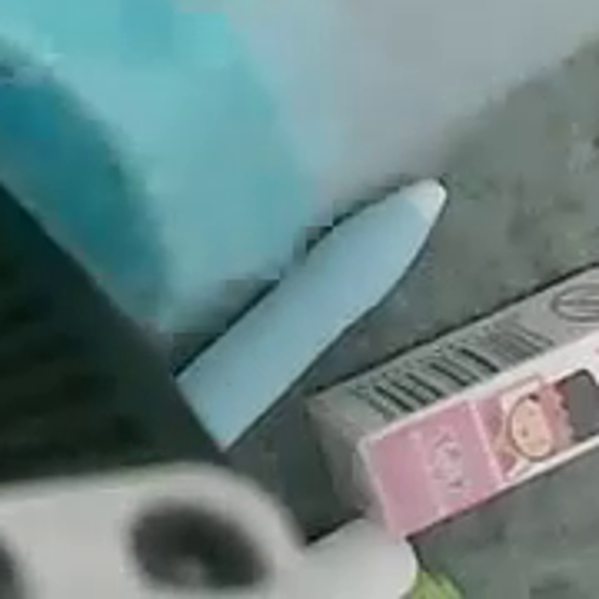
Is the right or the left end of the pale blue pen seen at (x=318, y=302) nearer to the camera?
The left end.

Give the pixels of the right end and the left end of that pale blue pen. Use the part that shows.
(x=439, y=183) and (x=198, y=419)

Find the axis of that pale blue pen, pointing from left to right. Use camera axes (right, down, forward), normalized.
(0.69, -0.69, 0.20)

